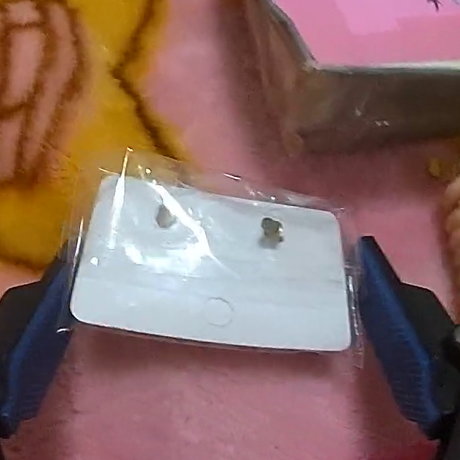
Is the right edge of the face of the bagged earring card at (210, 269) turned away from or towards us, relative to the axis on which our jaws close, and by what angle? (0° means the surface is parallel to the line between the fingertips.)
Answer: 8 degrees away from us
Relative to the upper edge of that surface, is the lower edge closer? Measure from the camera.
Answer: yes
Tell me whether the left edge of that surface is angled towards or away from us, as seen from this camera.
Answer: towards us
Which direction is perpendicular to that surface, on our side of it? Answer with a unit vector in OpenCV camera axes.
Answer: x=0.18, y=-0.43, z=-0.88
